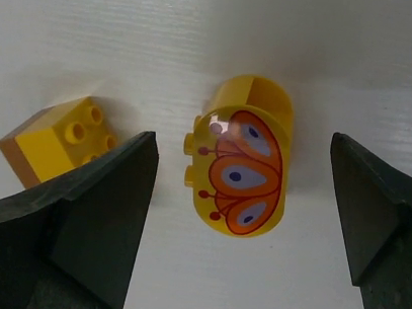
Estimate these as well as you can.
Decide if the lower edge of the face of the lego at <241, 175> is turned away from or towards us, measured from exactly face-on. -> away
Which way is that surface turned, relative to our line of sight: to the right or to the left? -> left
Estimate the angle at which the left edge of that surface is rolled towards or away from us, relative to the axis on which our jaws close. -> 6 degrees away
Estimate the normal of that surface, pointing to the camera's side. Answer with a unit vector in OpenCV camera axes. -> x=-0.22, y=0.52, z=-0.82
